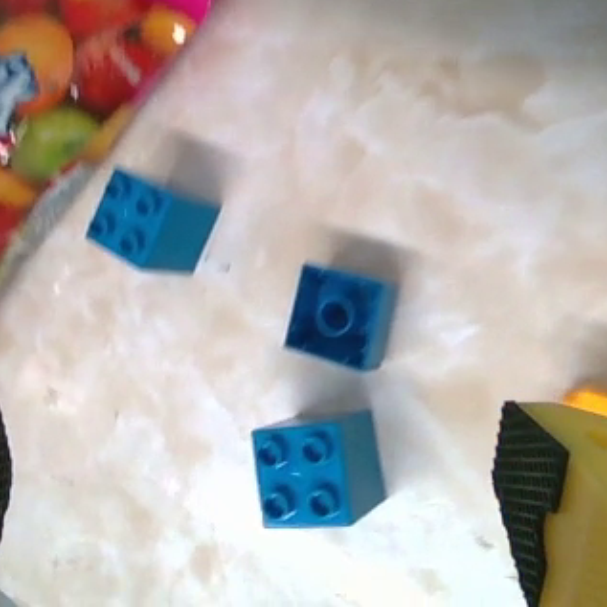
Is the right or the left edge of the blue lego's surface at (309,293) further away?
left
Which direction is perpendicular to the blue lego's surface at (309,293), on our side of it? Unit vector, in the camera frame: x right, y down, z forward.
(-0.38, -0.07, -0.92)
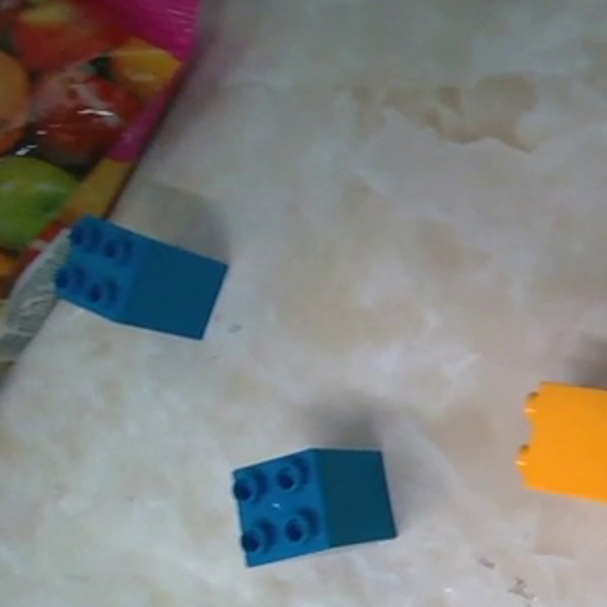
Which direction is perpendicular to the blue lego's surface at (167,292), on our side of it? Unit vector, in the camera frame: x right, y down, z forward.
(0.73, 0.24, -0.63)
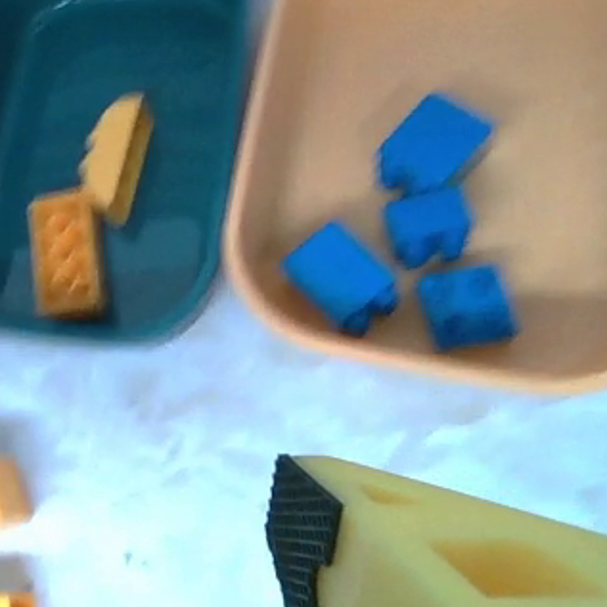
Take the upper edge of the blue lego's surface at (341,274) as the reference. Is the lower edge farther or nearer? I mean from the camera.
nearer
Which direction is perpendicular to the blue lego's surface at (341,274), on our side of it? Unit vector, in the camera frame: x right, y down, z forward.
(-0.07, -0.29, -0.96)
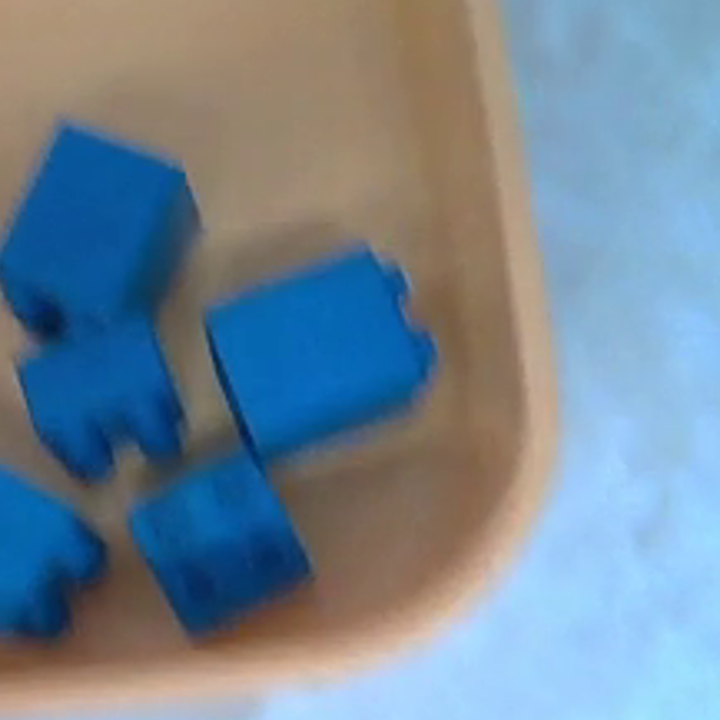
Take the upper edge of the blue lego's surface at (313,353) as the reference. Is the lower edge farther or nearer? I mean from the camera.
nearer
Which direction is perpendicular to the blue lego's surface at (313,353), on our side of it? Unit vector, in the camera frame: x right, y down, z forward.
(0.03, -0.30, -0.95)
